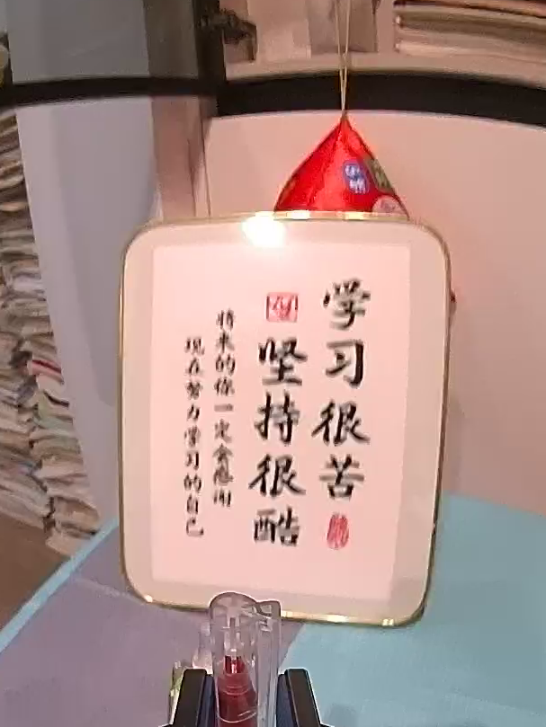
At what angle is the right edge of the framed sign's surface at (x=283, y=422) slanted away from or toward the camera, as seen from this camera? Toward by 8°.
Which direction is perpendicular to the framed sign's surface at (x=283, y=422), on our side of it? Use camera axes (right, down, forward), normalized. [-0.15, -0.05, -0.99]
